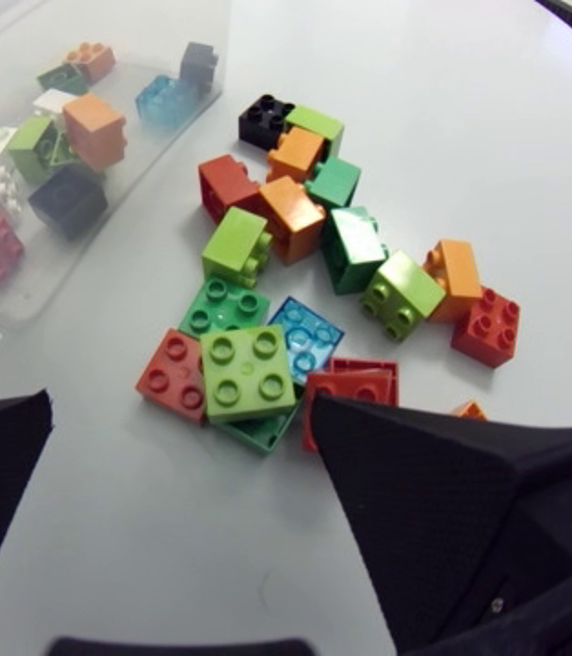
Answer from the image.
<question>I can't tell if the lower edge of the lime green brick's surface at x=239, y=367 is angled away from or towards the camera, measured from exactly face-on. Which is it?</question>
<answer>towards the camera</answer>
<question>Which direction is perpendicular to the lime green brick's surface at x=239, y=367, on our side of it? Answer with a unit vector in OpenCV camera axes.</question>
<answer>[0.13, -0.38, -0.91]</answer>
